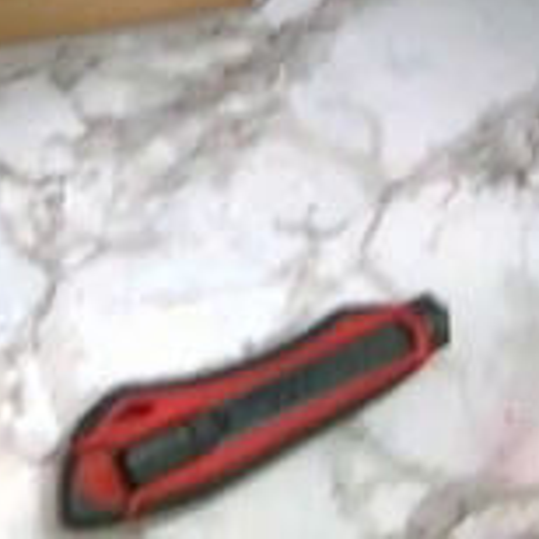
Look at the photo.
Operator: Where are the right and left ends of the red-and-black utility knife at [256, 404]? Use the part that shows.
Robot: [449, 321] and [53, 491]
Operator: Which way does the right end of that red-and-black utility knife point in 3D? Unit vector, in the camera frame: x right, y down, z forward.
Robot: [0.81, -0.27, 0.52]
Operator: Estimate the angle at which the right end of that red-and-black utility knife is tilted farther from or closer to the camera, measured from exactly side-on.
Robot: Farther from the camera by 30 degrees
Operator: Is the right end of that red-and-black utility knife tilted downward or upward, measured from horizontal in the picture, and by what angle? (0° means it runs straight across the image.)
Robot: Upward by 23 degrees
